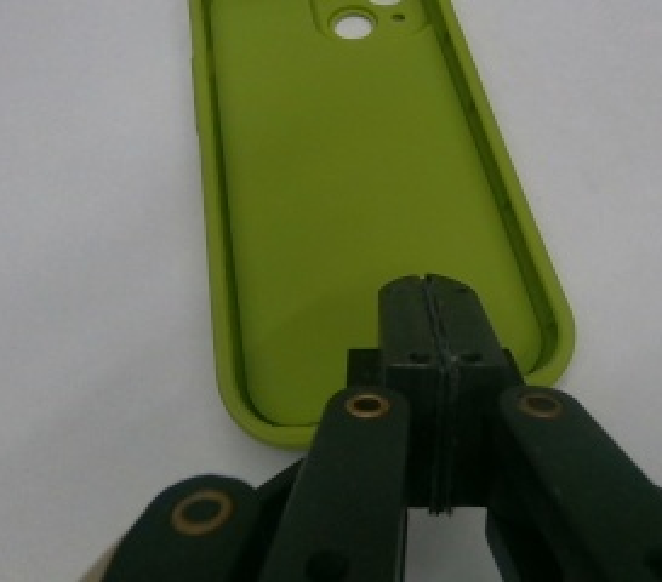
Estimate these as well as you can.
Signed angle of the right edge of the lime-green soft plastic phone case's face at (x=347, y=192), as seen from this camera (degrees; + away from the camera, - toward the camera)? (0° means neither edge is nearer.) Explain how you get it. Normal (right, down, forward): (-0.08, -0.40, -0.91)
Result: -3
